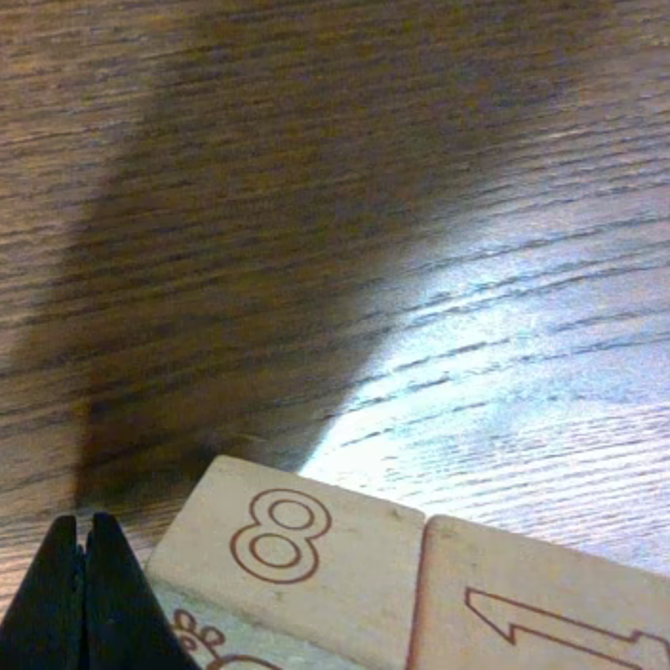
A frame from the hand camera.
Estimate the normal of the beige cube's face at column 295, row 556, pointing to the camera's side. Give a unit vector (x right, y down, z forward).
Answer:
(0.18, -0.85, -0.50)
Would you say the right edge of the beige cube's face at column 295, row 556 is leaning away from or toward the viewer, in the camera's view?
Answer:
Away
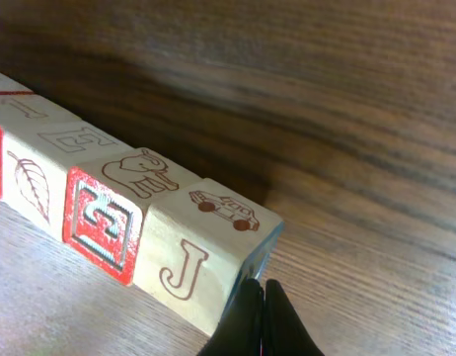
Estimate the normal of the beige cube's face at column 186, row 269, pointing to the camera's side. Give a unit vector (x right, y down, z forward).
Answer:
(-0.46, 0.23, -0.86)
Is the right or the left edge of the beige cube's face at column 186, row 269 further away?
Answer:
Left
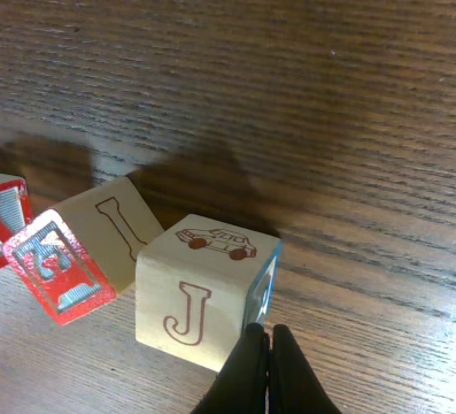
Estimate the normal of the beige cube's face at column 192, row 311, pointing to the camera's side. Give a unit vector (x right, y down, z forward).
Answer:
(-0.36, 0.32, -0.87)
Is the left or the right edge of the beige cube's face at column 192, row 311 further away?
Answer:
Left
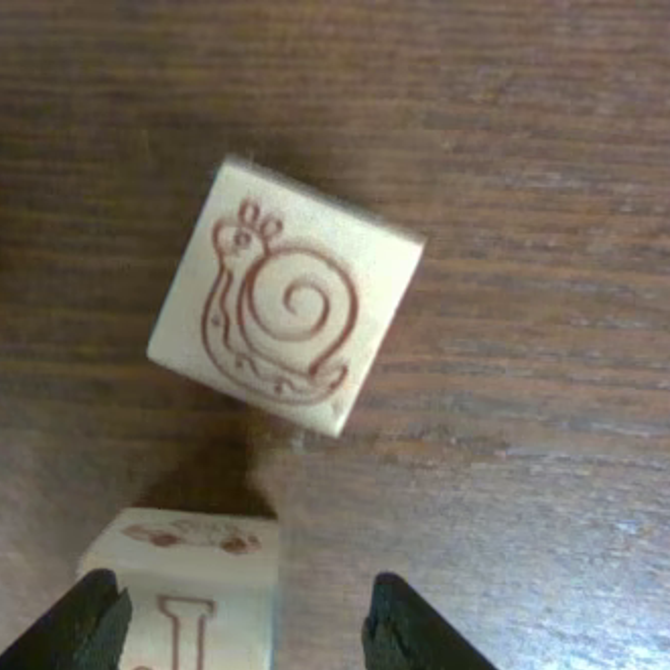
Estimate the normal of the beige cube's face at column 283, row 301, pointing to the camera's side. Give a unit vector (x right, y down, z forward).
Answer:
(0.06, 0.07, -1.00)
